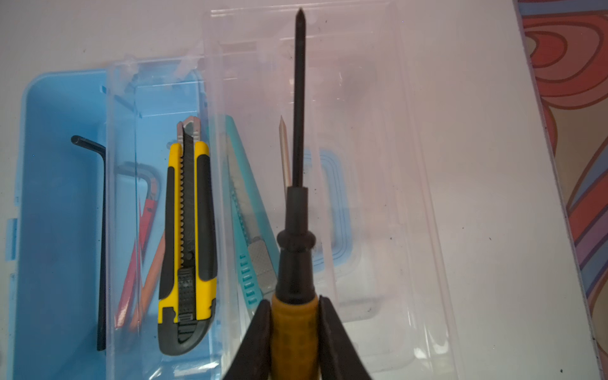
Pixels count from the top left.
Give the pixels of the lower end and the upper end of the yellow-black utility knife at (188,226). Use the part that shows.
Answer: (185,353) and (190,116)
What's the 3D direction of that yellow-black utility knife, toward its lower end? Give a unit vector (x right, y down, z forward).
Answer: (0.08, 0.98, -0.19)
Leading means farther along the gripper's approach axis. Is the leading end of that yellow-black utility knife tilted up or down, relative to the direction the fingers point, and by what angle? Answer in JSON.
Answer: {"direction": "up", "degrees": 52}
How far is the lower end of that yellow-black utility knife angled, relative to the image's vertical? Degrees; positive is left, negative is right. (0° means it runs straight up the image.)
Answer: 1
